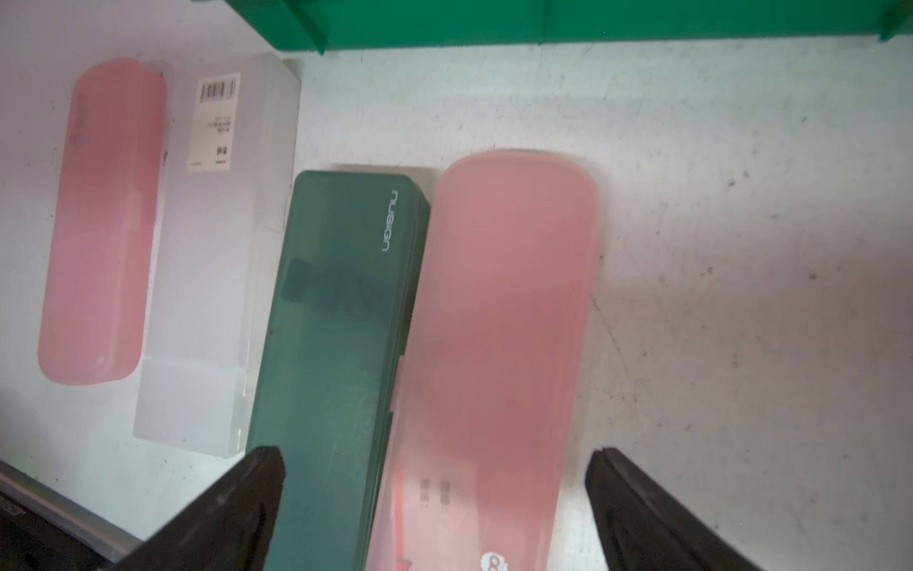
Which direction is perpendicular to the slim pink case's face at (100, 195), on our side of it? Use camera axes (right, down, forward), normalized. (-0.09, -0.13, -0.99)
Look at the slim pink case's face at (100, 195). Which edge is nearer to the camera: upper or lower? the lower edge
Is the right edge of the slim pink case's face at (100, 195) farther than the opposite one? nope
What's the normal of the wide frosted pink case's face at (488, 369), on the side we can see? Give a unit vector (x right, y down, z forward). (-0.24, -0.11, -0.96)
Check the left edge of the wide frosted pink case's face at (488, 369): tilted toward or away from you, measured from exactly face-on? away
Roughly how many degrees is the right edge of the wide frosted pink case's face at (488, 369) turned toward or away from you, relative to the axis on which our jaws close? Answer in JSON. {"direction": "toward", "degrees": 16}
